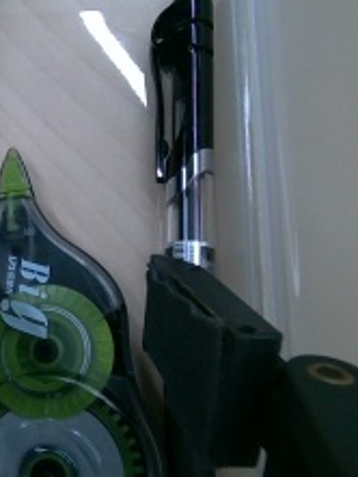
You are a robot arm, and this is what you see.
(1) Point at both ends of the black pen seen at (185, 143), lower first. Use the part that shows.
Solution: (191, 271) and (176, 0)
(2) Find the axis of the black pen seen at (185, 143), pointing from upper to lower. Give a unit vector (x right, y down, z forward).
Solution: [0.05, 0.98, -0.20]
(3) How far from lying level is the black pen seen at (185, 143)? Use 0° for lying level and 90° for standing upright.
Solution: 0°
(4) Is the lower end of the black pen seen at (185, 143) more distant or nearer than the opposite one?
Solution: nearer
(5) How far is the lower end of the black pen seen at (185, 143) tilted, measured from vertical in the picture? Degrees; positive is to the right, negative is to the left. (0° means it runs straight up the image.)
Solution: 3
